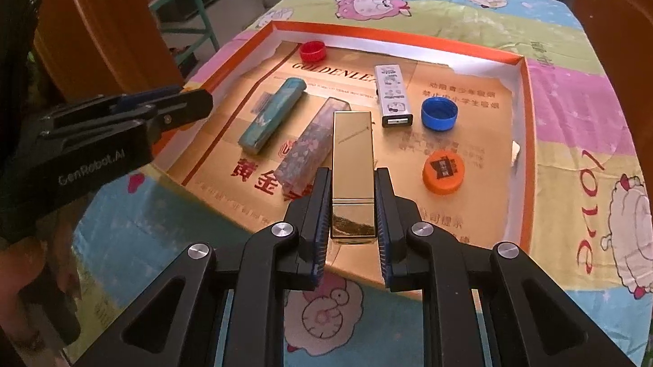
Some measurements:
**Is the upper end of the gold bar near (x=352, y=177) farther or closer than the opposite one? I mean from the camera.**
Farther.

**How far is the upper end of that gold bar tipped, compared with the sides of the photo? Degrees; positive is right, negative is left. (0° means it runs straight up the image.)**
-1

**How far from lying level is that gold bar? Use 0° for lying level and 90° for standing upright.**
10 degrees.

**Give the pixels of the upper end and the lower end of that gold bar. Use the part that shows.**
(x=352, y=111) and (x=353, y=243)

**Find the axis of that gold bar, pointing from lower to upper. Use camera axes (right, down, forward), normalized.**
[0.03, -0.95, 0.32]

